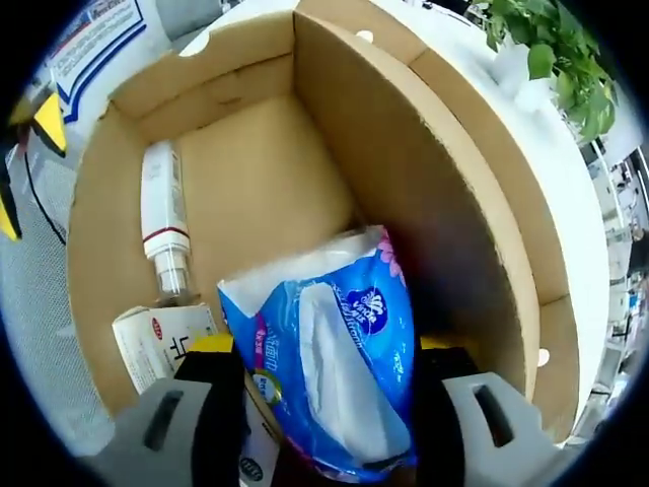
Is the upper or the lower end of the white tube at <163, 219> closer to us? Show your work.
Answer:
Ends: upper <162, 140>; lower <177, 296>
Axis, lower to upper (right, down, forward): (-0.35, -0.93, 0.14)
Result: Lower
